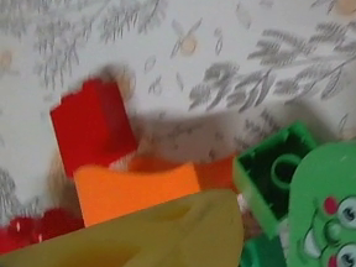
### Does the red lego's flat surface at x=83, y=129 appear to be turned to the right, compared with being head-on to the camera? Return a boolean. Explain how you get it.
Normal (right, down, forward): [-0.66, -0.02, -0.75]
Result: false

